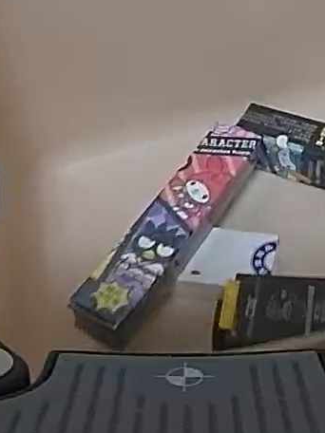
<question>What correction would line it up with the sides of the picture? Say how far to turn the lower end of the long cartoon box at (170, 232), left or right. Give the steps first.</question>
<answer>Ends: lower (90, 336); upper (247, 125)
Result: Turn it right by 37 degrees</answer>
